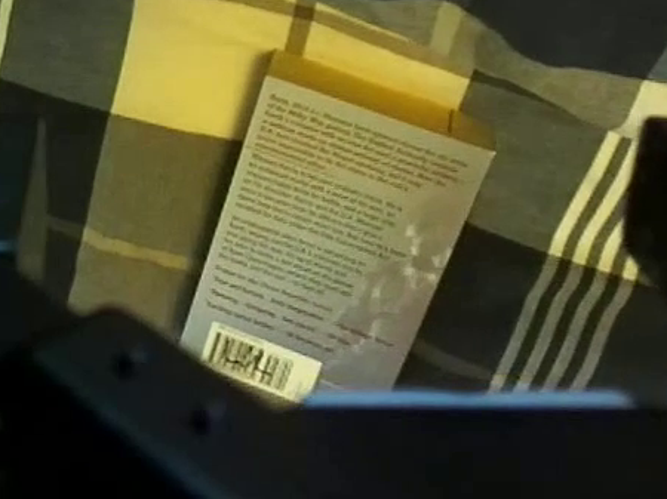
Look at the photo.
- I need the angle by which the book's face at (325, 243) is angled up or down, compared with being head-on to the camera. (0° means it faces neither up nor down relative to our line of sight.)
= Down by 29 deg
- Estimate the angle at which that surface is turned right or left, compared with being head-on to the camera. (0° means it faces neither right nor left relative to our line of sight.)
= Left by 11 deg
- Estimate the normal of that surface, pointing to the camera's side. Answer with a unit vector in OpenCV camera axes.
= [-0.16, 0.48, -0.86]
